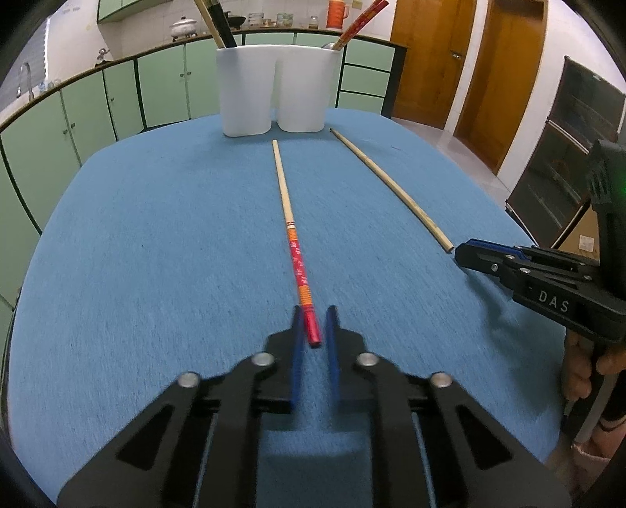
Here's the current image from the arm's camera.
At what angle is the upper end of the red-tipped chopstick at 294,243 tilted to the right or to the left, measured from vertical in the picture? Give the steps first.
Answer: Ends: upper 274,139; lower 316,347
Result: to the left by 12°
